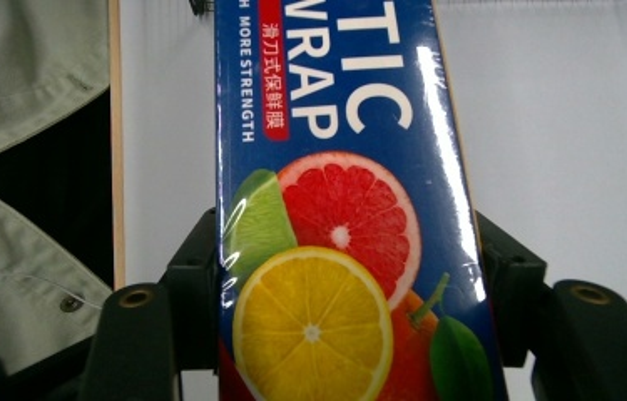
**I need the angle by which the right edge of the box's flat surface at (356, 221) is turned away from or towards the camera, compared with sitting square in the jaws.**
0°

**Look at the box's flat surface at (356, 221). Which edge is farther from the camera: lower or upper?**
upper

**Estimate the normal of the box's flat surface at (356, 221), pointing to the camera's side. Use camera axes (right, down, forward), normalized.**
(0.03, -0.23, -0.97)

